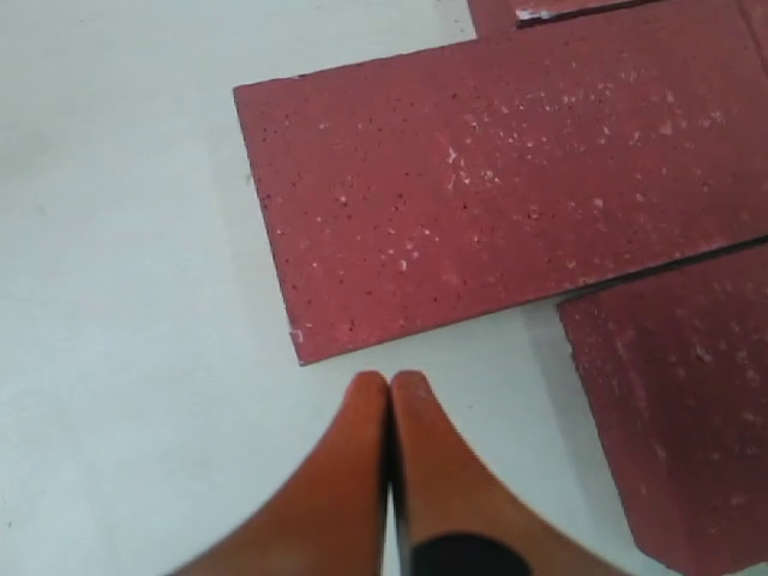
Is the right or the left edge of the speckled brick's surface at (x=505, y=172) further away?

The right edge

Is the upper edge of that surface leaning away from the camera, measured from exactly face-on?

Yes

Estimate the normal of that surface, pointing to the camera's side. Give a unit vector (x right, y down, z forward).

x=0.09, y=-0.15, z=-0.98

